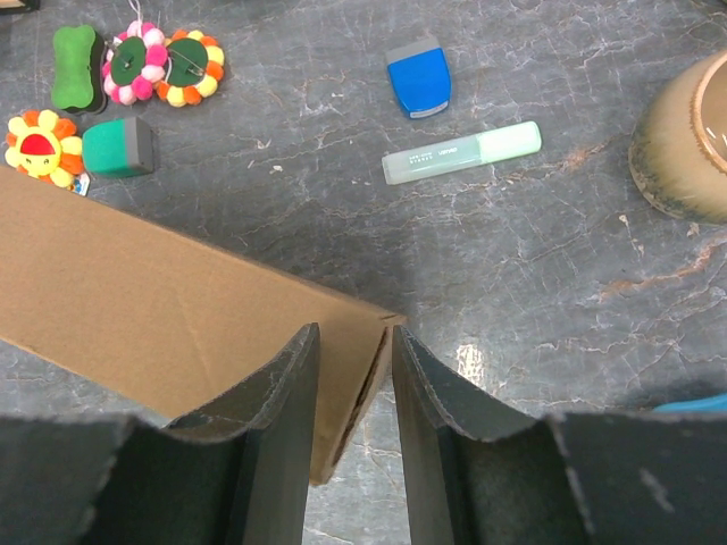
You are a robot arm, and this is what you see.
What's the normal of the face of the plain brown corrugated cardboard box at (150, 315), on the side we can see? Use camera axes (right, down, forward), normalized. (-0.12, -0.31, -0.94)
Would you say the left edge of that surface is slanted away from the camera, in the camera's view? Yes.
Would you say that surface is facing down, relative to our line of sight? No.
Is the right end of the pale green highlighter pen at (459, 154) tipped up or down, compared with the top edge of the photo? Up.
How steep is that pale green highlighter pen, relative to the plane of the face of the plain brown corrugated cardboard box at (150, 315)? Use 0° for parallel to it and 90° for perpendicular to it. 5°.
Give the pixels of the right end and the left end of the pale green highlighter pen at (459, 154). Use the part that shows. (540, 135) and (384, 172)
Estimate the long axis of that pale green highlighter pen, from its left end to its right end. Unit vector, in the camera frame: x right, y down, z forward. (0.97, -0.20, -0.15)
